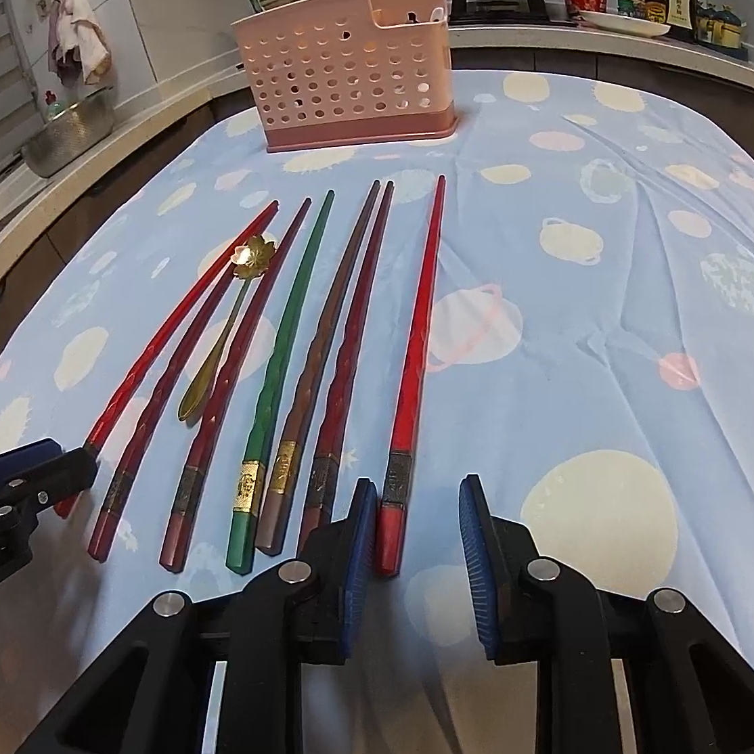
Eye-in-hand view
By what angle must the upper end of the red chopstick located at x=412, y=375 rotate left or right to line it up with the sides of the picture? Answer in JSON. {"turn": "left", "degrees": 8}
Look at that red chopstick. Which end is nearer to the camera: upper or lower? Lower
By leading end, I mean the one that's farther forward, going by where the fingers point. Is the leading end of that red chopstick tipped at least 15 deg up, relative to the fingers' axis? Yep
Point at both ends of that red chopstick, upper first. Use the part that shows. x=442, y=175 and x=384, y=575
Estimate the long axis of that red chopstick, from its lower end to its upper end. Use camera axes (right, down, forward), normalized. x=0.16, y=-0.78, z=0.60
